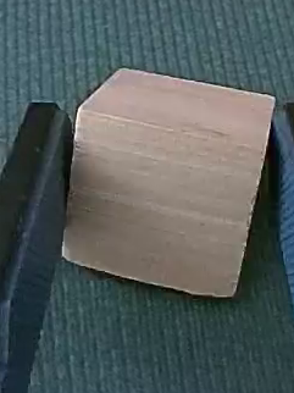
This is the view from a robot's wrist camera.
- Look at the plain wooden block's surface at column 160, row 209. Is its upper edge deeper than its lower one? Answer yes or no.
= No
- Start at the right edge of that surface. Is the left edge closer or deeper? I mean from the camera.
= Deeper
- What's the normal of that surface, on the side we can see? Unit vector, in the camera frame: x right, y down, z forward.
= (-0.22, 0.40, -0.89)
